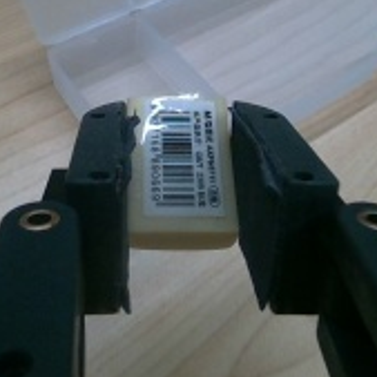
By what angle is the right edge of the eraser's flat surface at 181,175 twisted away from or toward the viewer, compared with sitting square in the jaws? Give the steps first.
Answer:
Normal (right, down, forward): [0.13, -0.44, -0.89]
Line between the fingertips: [0.99, -0.01, 0.11]
Result: 2° away
